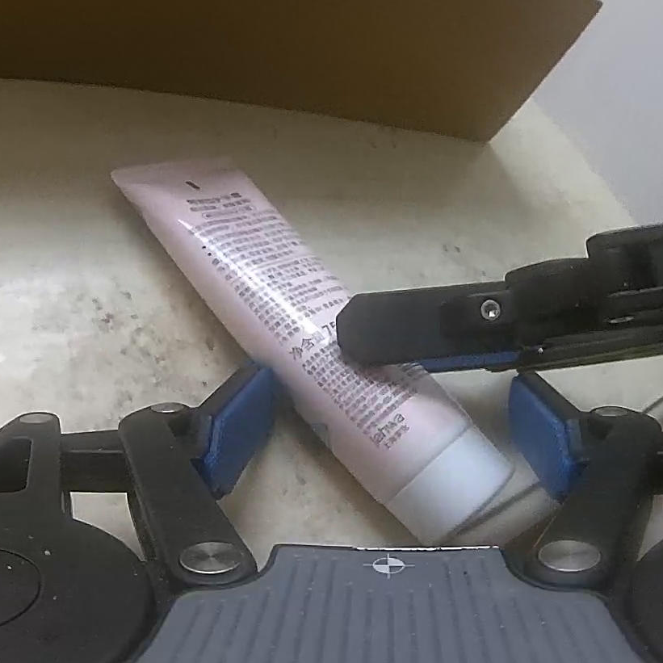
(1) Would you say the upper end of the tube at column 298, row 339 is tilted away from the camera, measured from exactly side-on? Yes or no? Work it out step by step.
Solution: Ends: upper column 138, row 150; lower column 471, row 518
Axis, lower to upper (right, down, forward): x=-0.66, y=-0.70, z=0.28
Result: Yes.
